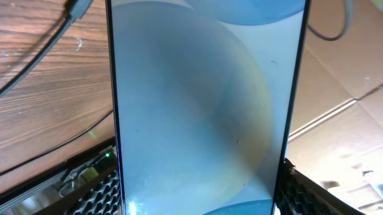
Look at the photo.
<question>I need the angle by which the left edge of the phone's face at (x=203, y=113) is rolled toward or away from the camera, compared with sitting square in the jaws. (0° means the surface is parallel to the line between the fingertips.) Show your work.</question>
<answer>Normal (right, down, forward): x=-0.01, y=0.29, z=-0.96
Line between the fingertips: x=1.00, y=0.01, z=0.00
Result: 0 degrees</answer>
